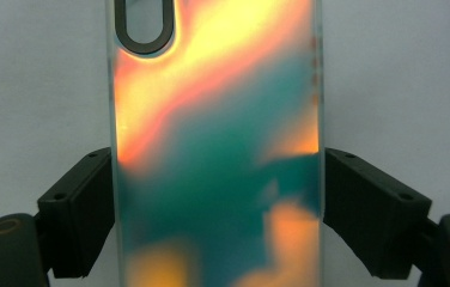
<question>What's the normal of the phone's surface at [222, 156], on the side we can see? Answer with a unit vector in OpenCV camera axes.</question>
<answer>x=0.12, y=0.06, z=-0.99</answer>
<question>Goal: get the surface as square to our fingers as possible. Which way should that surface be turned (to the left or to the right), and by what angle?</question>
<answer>0 degrees</answer>
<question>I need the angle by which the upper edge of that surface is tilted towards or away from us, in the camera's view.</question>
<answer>towards by 6 degrees</answer>
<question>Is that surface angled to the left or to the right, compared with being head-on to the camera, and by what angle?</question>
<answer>right by 6 degrees</answer>
